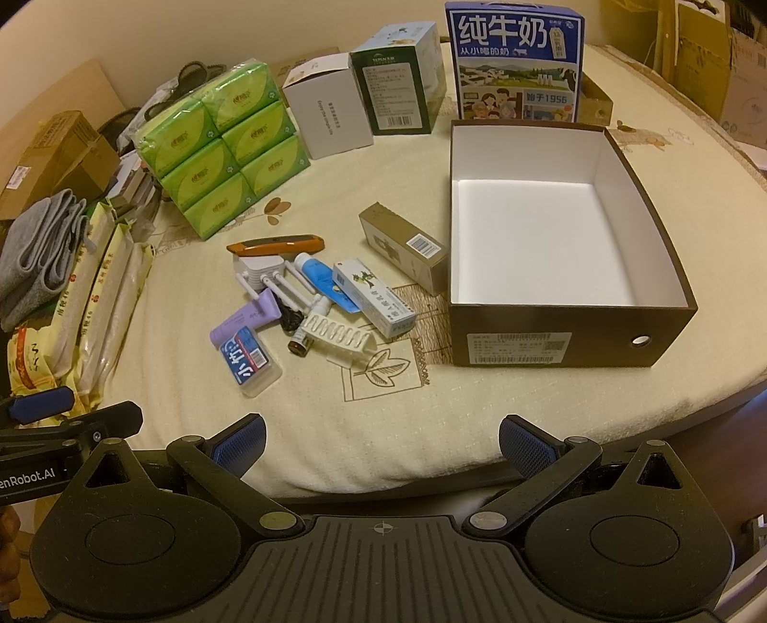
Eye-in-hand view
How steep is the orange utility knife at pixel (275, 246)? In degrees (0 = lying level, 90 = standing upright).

24 degrees

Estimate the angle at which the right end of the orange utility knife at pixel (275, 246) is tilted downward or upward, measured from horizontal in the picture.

Upward by 5 degrees

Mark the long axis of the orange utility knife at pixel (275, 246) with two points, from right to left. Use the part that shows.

(324, 242) and (227, 251)

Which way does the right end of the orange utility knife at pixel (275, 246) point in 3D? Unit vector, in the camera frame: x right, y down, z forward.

[0.93, -0.11, 0.34]

